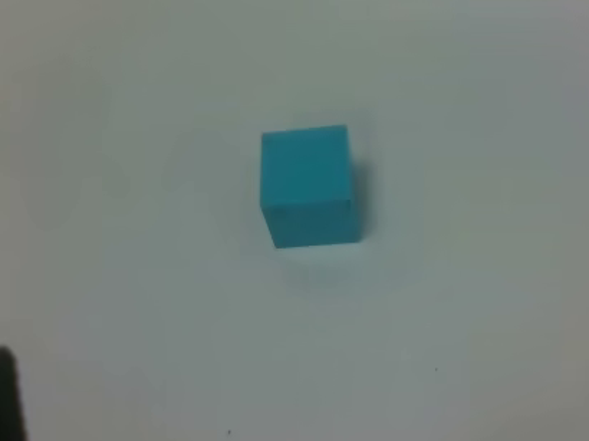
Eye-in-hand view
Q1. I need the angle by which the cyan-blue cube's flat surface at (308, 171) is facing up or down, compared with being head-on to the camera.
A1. 34 degrees up

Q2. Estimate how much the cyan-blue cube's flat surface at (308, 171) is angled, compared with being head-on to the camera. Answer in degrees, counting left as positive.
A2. 6

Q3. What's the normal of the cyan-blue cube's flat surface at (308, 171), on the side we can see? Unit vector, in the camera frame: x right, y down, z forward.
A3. [-0.10, -0.51, -0.85]

